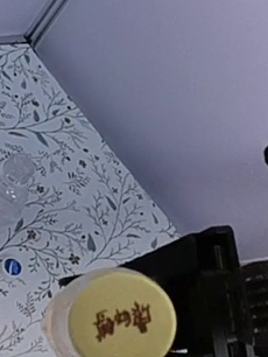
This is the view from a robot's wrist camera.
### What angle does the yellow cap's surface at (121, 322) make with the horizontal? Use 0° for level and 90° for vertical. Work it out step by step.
Normal (right, down, forward): (0.10, -0.41, -0.90)
Up: (0.62, -0.55, -0.56)
Result: 37°.

